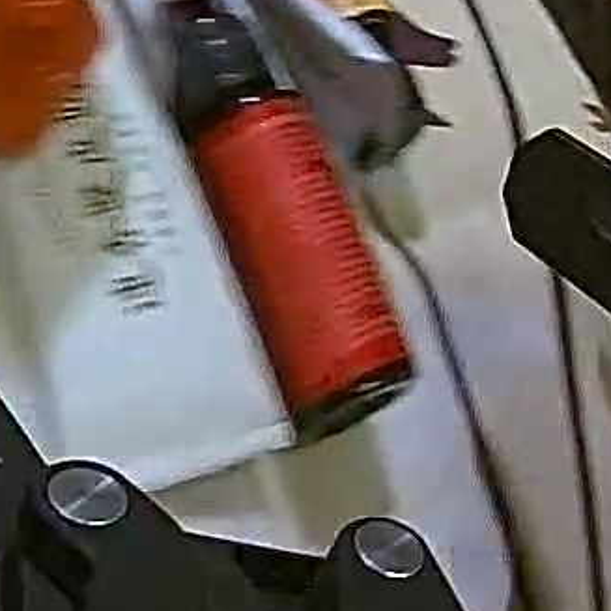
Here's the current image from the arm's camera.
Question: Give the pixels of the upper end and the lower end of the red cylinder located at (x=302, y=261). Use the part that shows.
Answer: (x=241, y=103) and (x=353, y=422)

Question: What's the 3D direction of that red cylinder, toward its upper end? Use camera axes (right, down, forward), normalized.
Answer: (-0.36, -0.88, 0.29)

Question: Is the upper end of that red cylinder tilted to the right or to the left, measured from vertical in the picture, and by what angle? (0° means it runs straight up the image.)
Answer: 19° left

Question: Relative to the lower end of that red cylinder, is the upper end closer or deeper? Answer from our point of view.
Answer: Deeper

